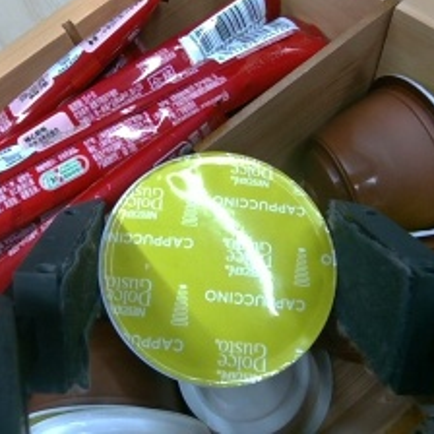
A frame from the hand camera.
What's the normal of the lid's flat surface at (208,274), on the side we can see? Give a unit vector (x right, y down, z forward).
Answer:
(0.06, -0.26, -0.96)
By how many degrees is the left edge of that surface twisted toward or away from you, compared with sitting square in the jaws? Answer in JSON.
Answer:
{"direction": "away", "degrees": 2}
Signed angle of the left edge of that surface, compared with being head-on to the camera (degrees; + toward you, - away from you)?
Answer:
2
